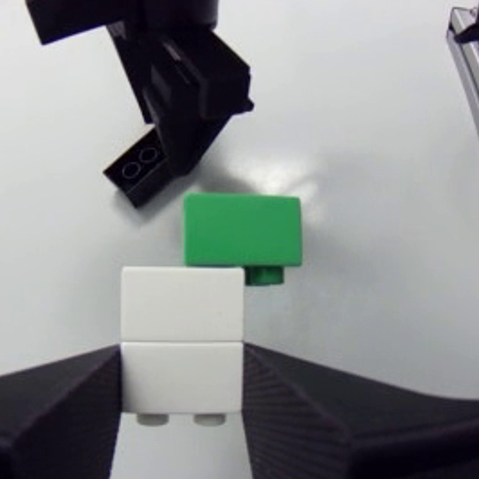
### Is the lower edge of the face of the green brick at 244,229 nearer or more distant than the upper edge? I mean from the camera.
Nearer

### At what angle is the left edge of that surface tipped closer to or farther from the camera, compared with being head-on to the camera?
4° closer

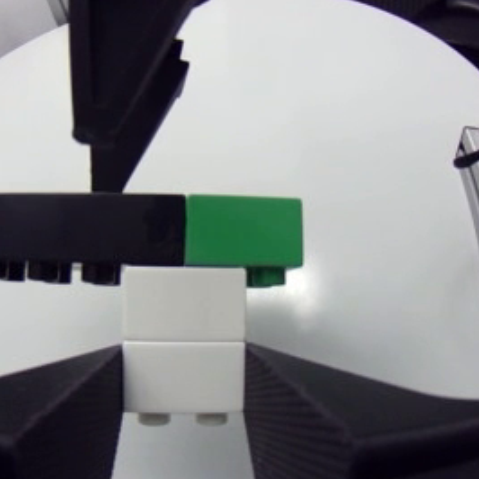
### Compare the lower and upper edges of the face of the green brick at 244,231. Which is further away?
Upper

